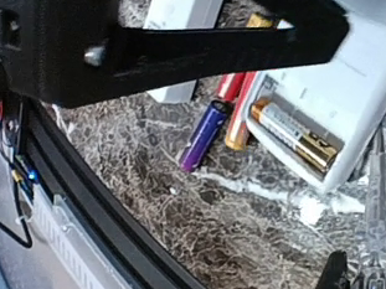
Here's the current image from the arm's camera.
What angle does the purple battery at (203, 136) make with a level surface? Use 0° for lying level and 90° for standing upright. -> 3 deg
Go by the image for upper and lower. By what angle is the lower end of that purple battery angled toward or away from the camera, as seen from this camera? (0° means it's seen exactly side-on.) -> 31 deg away
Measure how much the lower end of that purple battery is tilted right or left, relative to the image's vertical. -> 30 deg left
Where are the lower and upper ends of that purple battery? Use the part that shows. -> (184, 170) and (223, 101)
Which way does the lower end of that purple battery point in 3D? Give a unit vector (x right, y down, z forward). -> (-0.42, 0.73, 0.54)
